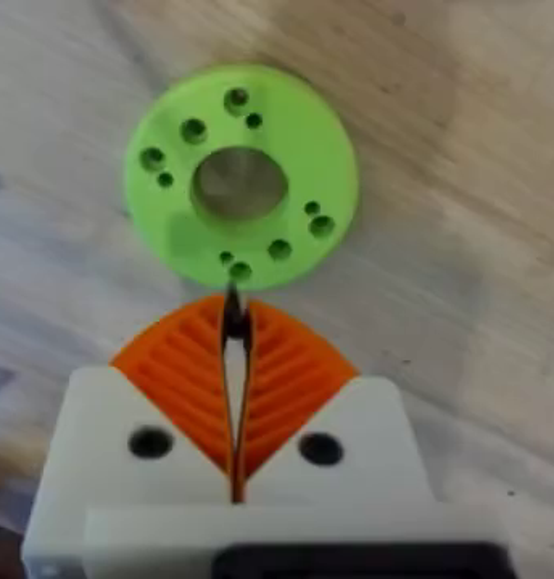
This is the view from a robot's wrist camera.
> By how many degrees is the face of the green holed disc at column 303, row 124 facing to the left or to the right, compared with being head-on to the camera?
3 degrees right
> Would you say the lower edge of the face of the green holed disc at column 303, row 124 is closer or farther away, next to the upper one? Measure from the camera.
Farther away
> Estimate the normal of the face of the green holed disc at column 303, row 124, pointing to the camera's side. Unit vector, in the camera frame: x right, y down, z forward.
(0.00, 0.53, -0.85)
